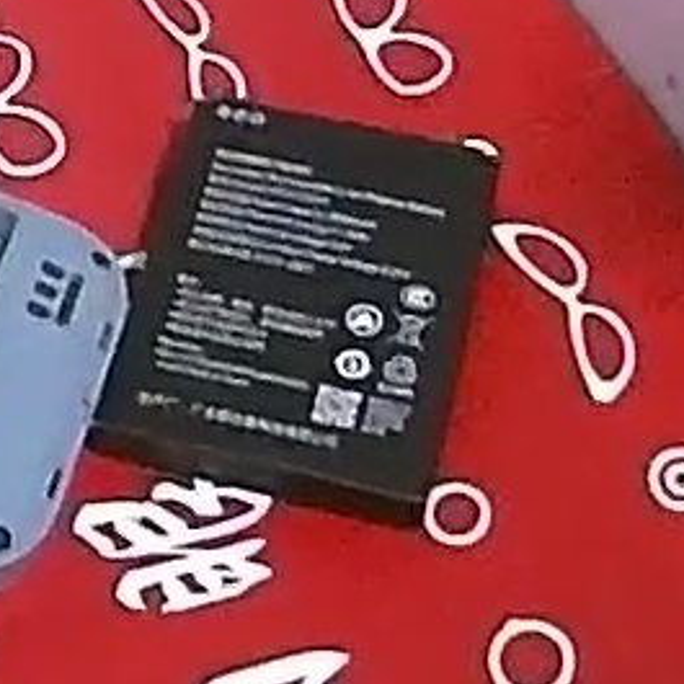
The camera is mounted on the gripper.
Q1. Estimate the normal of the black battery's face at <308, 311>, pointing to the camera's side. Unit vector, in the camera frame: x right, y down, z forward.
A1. x=0.09, y=-0.57, z=-0.82

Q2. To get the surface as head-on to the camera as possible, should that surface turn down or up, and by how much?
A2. Turn it 36 degrees down

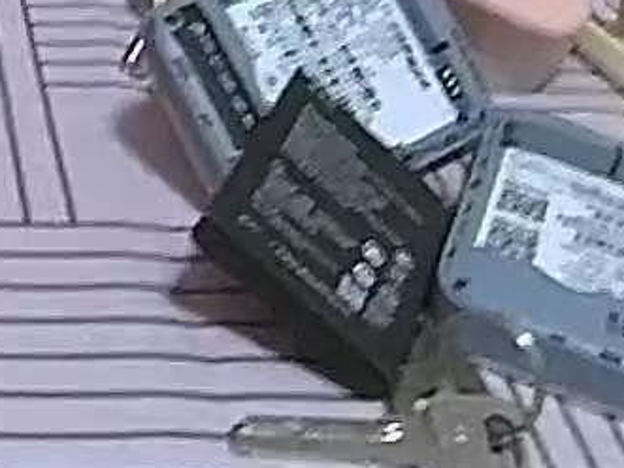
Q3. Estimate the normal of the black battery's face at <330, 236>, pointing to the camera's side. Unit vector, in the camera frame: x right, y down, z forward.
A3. x=0.56, y=-0.56, z=-0.61

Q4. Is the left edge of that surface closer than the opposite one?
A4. Yep

